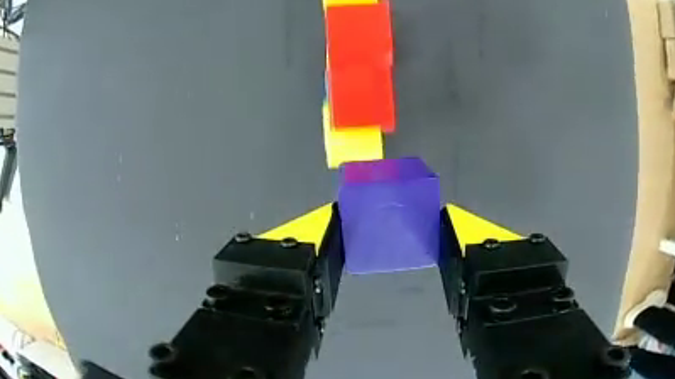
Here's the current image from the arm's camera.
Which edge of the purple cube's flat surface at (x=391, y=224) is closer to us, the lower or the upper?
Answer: upper
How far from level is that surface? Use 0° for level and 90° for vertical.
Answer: 4 degrees
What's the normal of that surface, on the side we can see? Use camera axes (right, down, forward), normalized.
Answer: (-0.08, 0.19, -0.98)
